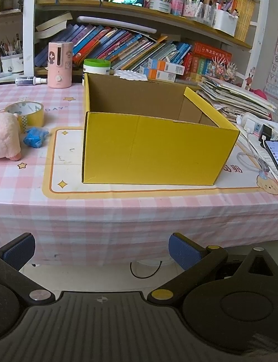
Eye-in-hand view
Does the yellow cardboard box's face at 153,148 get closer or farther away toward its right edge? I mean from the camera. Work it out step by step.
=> Normal (right, down, forward): (0.21, 0.69, -0.69)
Result: Farther away
